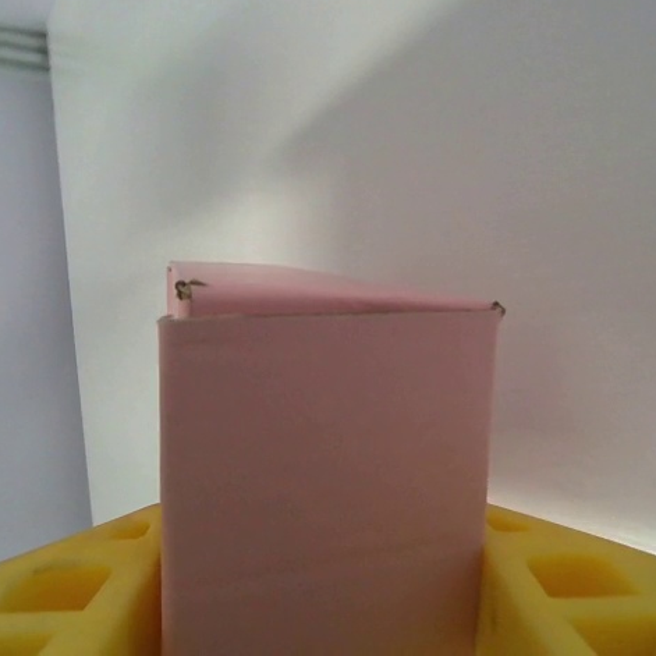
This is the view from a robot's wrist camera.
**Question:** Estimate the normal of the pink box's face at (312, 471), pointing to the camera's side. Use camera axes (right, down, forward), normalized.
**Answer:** [0.24, 0.16, -0.96]

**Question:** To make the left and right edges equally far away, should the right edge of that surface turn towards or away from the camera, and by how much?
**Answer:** Turn it towards the camera by 14 degrees.

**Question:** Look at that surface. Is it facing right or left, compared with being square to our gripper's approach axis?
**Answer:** Right.

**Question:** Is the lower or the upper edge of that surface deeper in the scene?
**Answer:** The lower edge.

